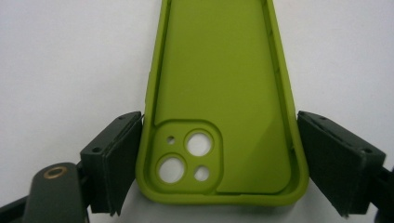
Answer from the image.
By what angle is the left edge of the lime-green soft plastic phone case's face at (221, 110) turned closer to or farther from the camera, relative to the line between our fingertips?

2 degrees farther from the camera

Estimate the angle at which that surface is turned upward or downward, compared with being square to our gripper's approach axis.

45 degrees upward

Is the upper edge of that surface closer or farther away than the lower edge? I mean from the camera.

farther away

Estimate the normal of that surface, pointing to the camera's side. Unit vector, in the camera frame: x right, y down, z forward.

[-0.03, -0.46, -0.89]

